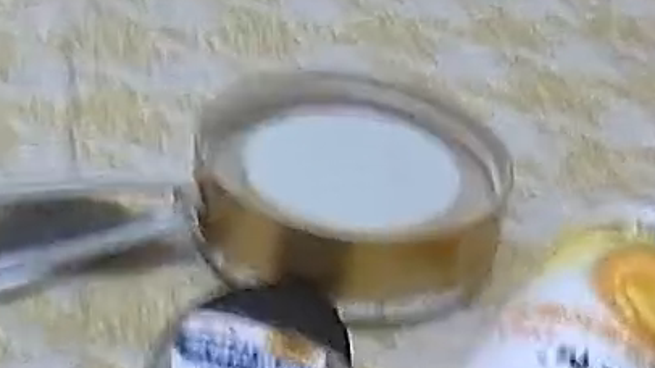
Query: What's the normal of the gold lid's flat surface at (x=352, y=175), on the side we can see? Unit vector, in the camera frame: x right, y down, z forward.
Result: [0.12, -0.82, -0.57]
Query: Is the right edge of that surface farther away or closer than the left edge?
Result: farther away
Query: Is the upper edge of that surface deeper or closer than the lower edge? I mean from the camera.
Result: deeper
